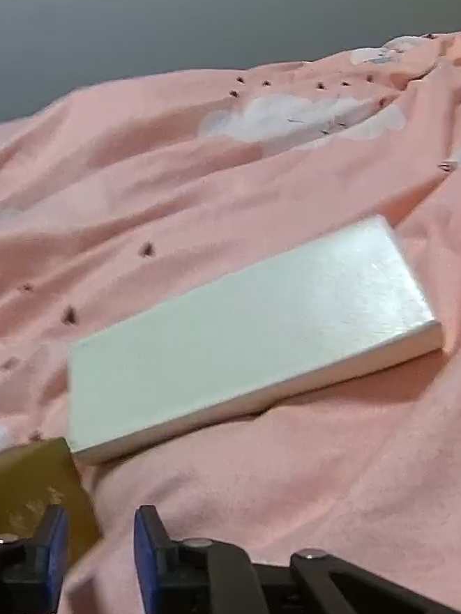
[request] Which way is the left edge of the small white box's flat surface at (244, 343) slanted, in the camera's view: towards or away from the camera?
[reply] Away.
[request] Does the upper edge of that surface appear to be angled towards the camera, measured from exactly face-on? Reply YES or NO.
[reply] NO
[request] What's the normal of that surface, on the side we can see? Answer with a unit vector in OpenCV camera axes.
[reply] [-0.36, -0.70, -0.62]
